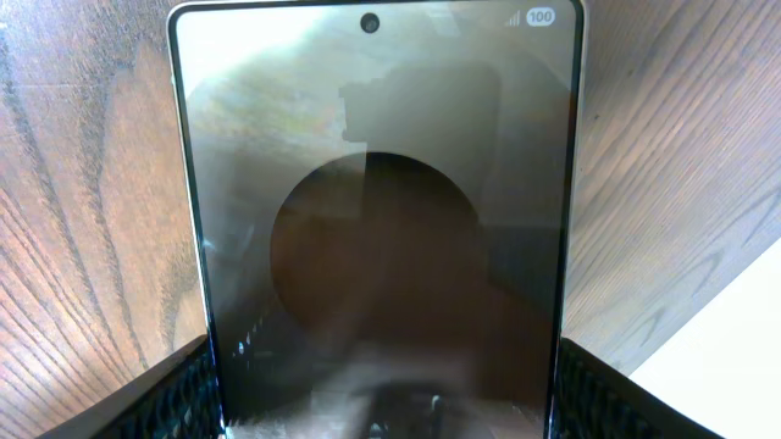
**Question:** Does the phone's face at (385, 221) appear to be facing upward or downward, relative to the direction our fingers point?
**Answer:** Up

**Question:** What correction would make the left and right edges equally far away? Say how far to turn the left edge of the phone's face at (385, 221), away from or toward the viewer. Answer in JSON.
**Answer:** {"turn": "toward", "degrees": 3}

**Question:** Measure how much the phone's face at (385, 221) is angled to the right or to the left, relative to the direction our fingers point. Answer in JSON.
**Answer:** {"direction": "left", "degrees": 2}

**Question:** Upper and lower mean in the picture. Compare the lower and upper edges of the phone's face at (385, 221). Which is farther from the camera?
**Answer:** Lower

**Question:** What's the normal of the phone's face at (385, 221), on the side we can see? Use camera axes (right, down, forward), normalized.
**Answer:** (-0.04, 0.24, -0.97)

